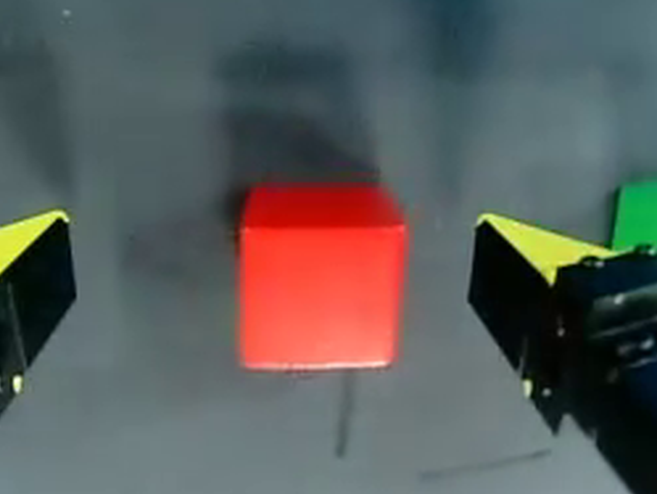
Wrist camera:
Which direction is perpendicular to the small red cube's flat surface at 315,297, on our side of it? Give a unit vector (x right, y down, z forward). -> (0.10, 0.35, -0.93)
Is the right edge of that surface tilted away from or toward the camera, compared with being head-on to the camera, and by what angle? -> 5° away
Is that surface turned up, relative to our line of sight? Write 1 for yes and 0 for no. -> 0
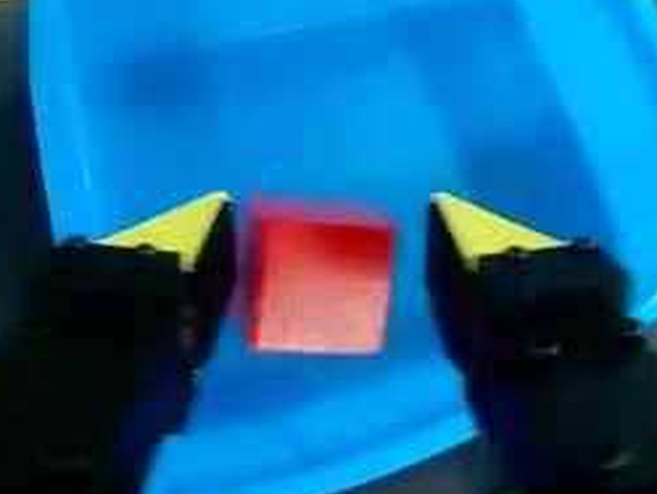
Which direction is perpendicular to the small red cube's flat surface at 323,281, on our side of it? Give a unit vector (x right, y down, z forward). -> (0.13, 0.29, -0.95)
